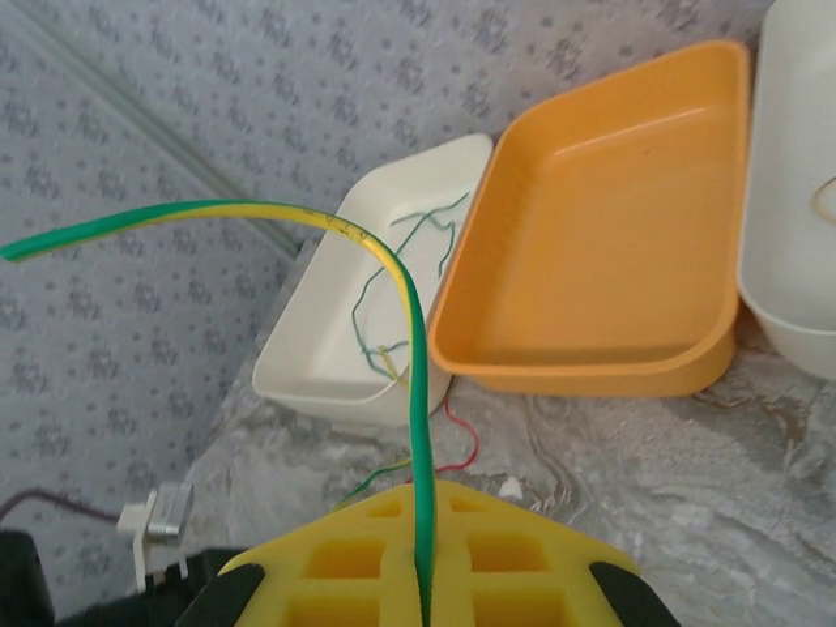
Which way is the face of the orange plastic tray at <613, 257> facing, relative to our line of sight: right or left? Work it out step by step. Normal (right, down, forward): (-0.59, -0.54, -0.60)
Result: left
